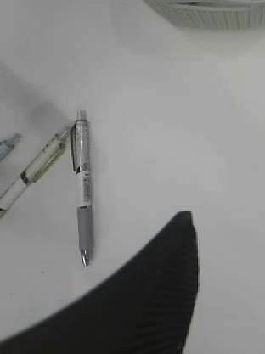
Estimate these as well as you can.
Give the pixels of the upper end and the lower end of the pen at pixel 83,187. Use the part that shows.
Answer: 77,110 and 89,266
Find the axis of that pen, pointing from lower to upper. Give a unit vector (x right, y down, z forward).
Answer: [-0.10, -1.00, 0.01]
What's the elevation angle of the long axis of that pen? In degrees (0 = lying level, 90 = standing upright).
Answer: 2 degrees
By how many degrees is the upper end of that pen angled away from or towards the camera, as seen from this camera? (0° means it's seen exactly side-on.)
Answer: 0 degrees
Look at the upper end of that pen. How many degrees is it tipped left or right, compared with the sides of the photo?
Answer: Left by 4 degrees
